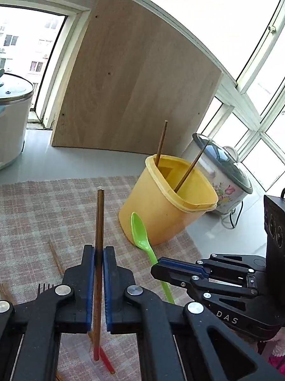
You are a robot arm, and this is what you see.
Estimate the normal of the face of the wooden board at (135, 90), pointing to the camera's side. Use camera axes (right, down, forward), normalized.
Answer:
[0.57, 0.63, -0.52]
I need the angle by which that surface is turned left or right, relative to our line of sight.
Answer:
37° right.
